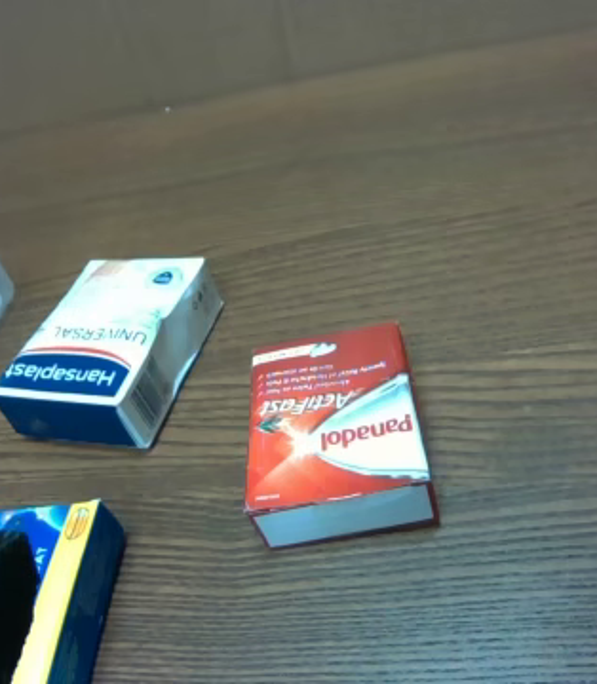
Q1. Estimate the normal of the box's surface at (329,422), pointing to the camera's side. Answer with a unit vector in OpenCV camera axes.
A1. x=-0.25, y=-0.71, z=-0.66

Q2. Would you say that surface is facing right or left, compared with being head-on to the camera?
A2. left

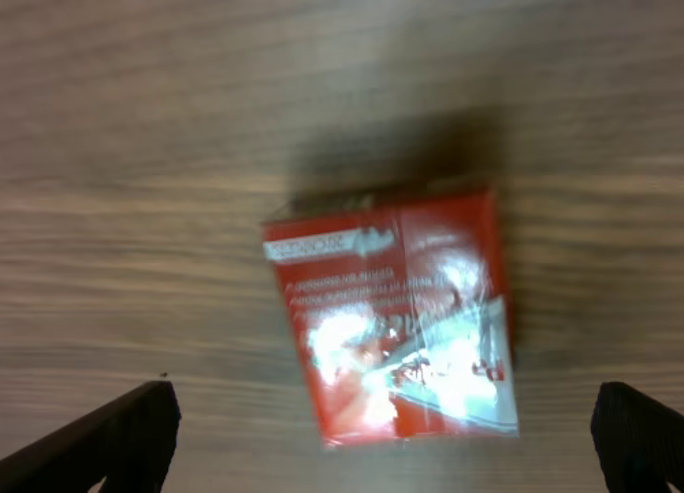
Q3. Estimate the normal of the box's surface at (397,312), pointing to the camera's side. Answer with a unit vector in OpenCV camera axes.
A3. x=-0.19, y=0.30, z=-0.93

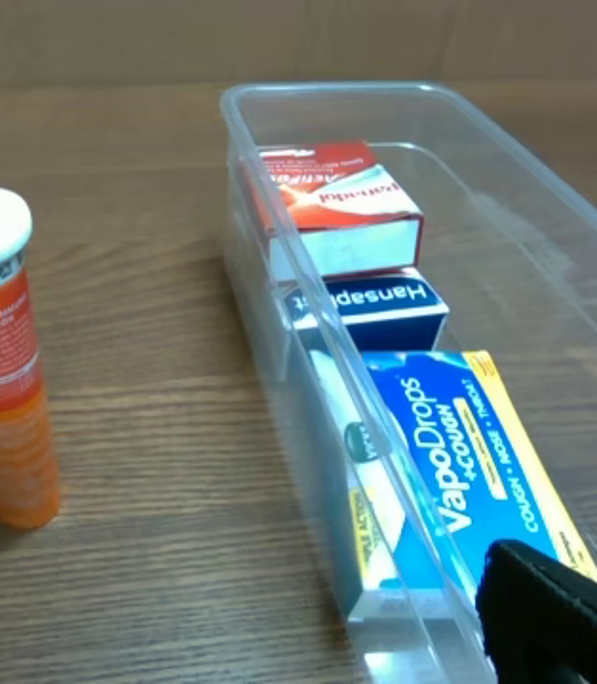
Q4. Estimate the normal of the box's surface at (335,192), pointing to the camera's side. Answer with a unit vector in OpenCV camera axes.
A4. x=0.13, y=-0.73, z=-0.67

